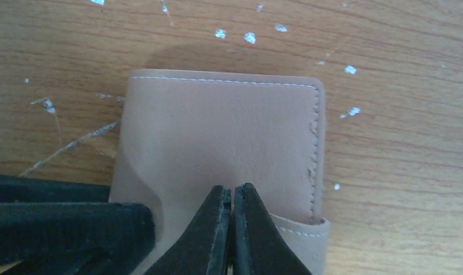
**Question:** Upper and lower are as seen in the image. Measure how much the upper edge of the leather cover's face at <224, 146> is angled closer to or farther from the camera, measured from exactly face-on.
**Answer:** Closer by 8 degrees

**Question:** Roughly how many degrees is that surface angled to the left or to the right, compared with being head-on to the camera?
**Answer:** Right by 5 degrees

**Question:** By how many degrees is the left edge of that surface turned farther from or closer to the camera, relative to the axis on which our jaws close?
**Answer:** Closer by 7 degrees

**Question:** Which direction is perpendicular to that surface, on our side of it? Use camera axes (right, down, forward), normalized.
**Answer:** (0.11, 0.10, -0.99)

